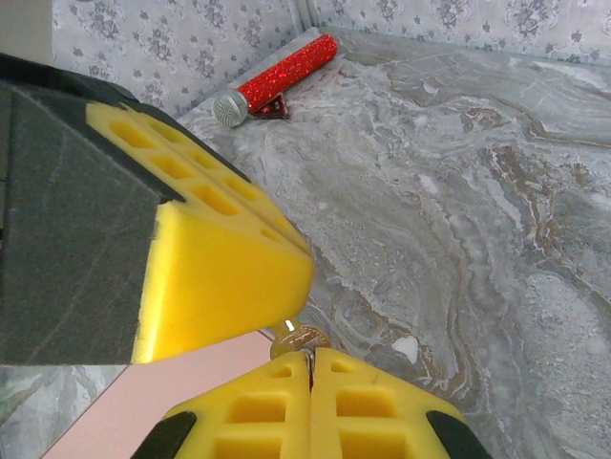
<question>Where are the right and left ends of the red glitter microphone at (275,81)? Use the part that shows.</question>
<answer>(335,43) and (217,118)</answer>
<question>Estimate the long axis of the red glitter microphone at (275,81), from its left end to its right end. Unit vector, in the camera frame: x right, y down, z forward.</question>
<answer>(0.73, -0.61, 0.31)</answer>
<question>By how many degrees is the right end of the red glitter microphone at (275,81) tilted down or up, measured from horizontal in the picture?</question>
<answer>33 degrees up</answer>
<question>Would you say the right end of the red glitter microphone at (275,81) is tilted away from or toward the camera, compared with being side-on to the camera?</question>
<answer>Away</answer>
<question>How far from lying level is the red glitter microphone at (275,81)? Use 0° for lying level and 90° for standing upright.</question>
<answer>2 degrees</answer>
